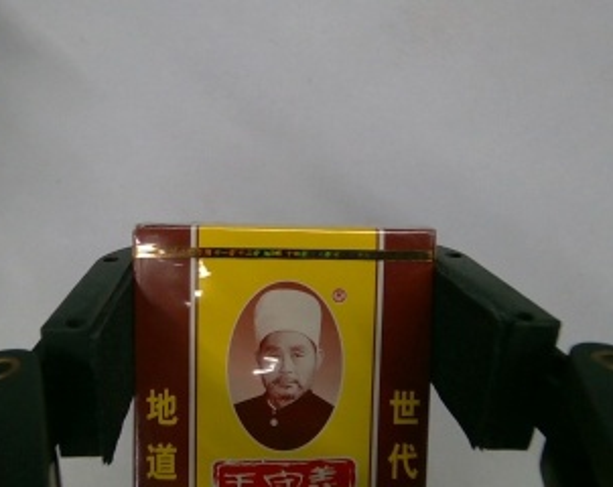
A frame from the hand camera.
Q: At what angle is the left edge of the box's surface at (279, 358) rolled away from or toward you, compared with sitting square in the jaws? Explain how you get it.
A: Normal (right, down, forward): x=0.16, y=0.00, z=-0.99
Line between the fingertips: x=0.99, y=0.01, z=0.15
Result: 0 degrees.
